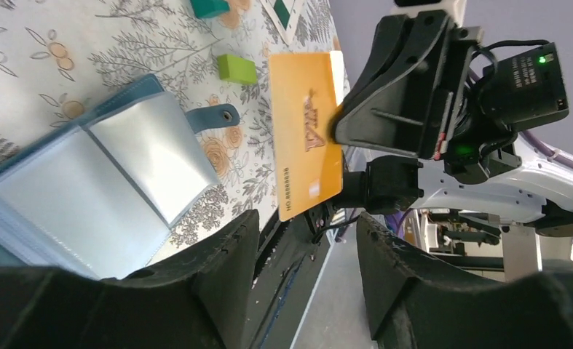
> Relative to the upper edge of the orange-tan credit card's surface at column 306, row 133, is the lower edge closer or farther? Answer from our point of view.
farther
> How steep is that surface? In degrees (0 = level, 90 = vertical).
22 degrees
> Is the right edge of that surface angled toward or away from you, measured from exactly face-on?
away from me
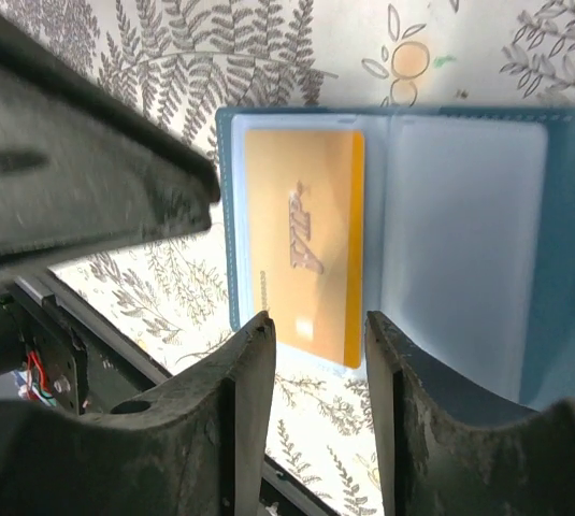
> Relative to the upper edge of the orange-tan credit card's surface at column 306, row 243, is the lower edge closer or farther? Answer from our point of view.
farther
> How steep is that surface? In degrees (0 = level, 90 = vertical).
1 degree
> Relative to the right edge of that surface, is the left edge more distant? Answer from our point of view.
yes
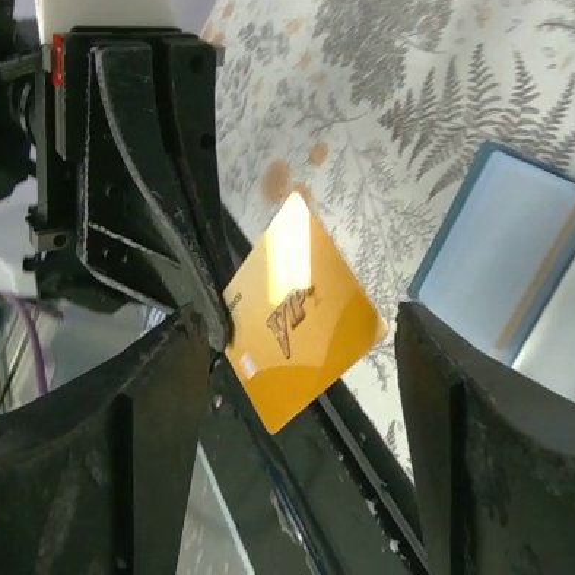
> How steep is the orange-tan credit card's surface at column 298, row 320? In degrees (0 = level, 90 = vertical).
19 degrees
